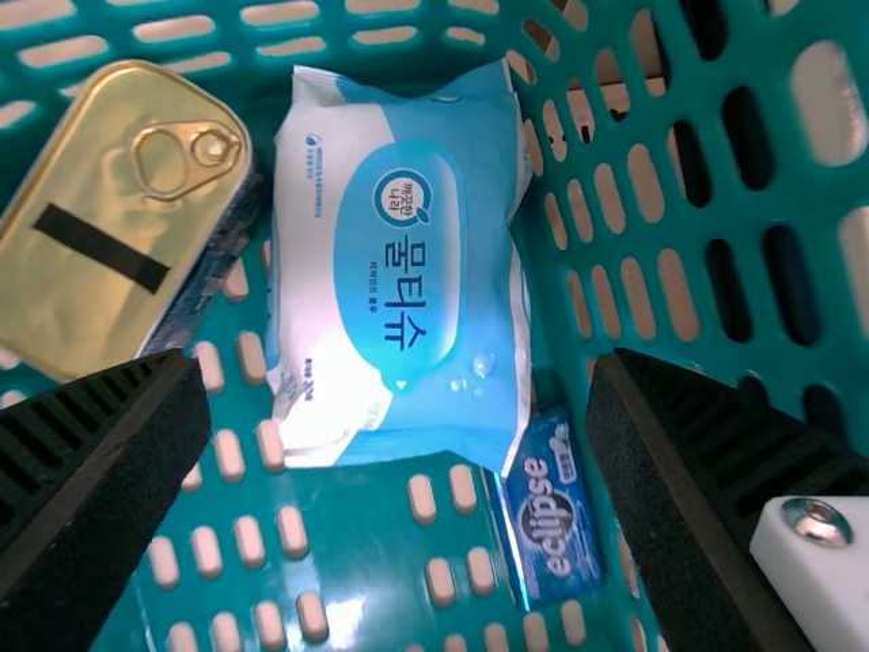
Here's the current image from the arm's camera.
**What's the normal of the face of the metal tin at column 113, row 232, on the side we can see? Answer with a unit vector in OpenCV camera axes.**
x=0.22, y=0.02, z=-0.97

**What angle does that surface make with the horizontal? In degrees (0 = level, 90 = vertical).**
8°

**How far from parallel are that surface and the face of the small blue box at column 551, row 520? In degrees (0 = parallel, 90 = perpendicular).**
7°

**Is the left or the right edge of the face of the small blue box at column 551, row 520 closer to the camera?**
Left

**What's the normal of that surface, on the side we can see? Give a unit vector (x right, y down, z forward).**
x=0.11, y=0.02, z=-0.99

